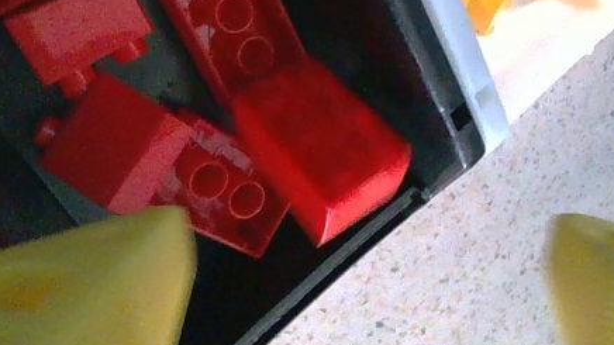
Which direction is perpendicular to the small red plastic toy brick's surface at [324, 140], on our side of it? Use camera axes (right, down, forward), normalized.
x=-0.05, y=-0.51, z=-0.86
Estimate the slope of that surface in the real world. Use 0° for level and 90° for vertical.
58°.
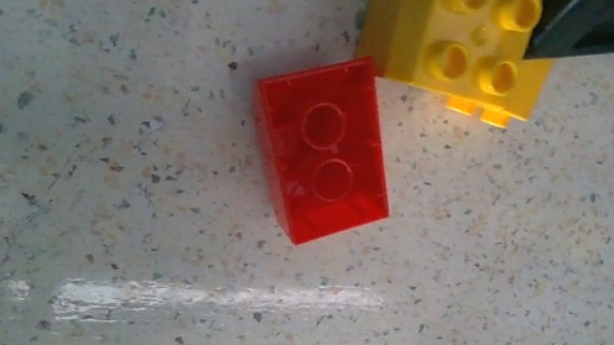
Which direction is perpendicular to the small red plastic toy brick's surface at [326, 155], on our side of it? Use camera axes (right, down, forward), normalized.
x=0.33, y=0.24, z=-0.91
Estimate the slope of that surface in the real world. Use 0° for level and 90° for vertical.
2°.
